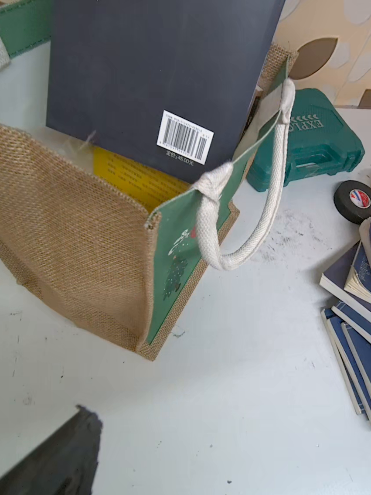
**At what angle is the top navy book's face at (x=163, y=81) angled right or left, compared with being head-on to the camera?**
Left by 17°.

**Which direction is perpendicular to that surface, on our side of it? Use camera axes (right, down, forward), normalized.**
(-0.23, 0.52, -0.82)

